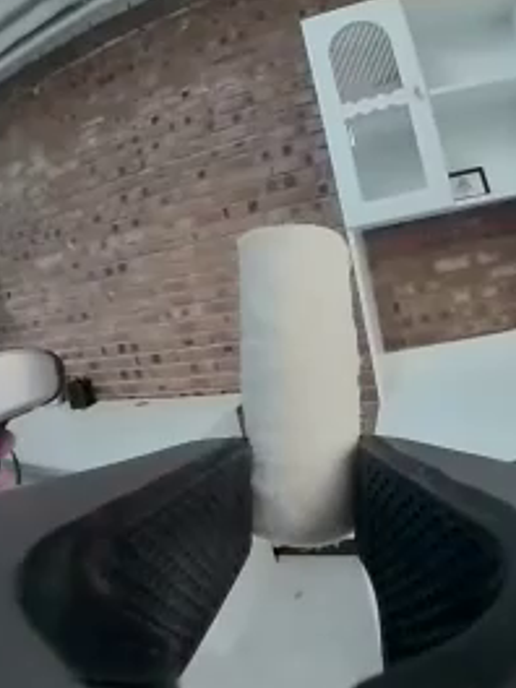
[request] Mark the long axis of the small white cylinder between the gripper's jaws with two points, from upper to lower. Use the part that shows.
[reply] (292, 225) and (304, 546)
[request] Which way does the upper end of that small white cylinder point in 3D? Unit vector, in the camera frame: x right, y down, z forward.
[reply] x=-0.03, y=-1.00, z=-0.03
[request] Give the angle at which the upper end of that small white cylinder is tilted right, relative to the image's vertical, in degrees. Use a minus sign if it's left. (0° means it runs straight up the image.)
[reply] -2
